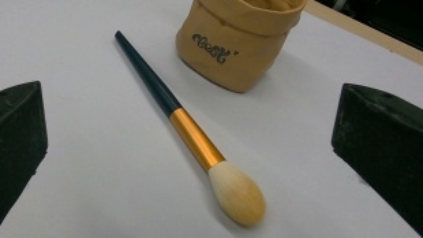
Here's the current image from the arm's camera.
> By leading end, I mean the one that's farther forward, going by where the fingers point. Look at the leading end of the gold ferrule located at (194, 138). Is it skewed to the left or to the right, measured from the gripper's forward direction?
to the left
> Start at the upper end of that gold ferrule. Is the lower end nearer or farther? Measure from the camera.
nearer
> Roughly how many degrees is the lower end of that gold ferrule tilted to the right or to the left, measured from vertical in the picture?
37° to the right
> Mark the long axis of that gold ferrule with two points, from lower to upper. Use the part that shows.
(215, 166) and (174, 111)
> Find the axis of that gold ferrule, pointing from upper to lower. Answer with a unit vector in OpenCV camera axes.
x=0.59, y=0.71, z=-0.39
